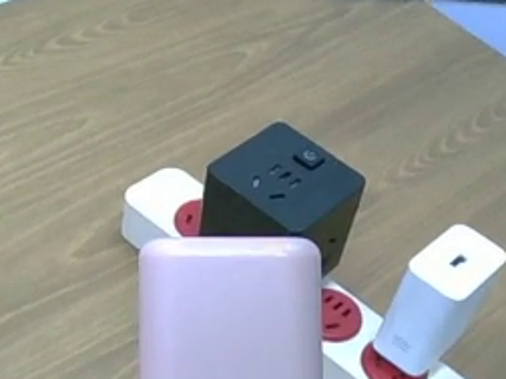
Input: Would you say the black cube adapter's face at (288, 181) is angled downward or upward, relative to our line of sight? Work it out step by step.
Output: Normal (right, down, forward): [0.14, -0.74, -0.66]
Result: upward
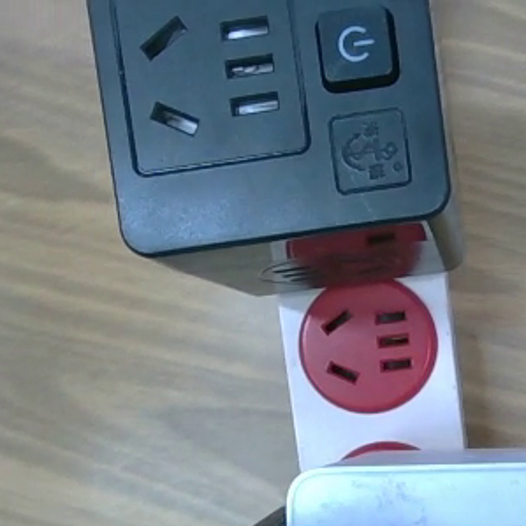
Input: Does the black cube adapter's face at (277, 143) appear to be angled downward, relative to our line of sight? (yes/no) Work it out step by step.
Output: Normal (right, down, forward): [-0.26, -0.14, -0.95]
Result: no
